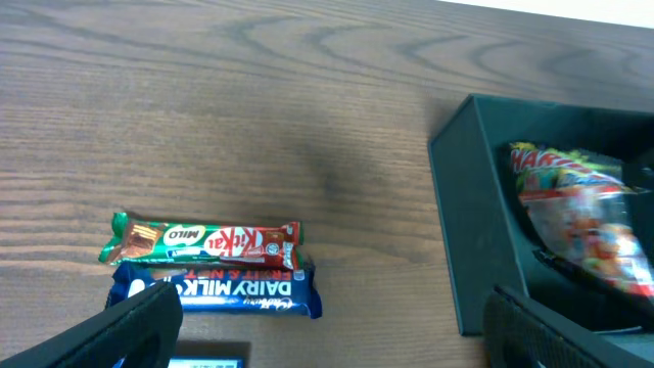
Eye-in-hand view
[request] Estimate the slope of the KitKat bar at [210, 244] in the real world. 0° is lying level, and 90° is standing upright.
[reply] 1 degree
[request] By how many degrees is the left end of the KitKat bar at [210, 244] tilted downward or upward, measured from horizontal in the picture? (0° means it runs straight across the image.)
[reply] Upward by 3 degrees
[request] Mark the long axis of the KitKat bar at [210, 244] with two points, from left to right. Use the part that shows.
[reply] [102, 239] and [301, 249]
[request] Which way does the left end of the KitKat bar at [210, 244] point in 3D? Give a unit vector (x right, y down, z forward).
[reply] (-0.99, -0.08, -0.15)
